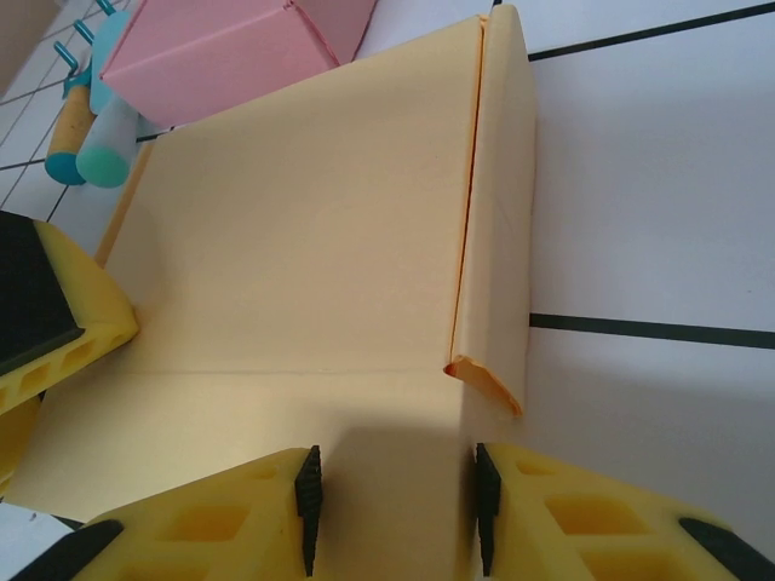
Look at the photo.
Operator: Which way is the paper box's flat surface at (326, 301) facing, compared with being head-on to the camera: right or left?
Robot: Left
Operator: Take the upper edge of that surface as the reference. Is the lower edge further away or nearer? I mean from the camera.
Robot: Nearer
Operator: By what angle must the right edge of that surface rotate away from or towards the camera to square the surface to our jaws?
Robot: Turn it 28 degrees away from the camera
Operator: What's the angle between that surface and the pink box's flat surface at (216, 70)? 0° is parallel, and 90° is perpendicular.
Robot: 85 degrees
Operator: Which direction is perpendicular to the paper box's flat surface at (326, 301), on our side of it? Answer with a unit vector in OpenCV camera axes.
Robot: [-0.48, -0.41, -0.78]
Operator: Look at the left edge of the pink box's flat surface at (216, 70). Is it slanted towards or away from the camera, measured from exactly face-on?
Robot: Away from the camera
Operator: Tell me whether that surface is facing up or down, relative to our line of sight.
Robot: Down
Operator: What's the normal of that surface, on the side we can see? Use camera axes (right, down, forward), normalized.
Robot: [-0.30, 0.88, -0.38]
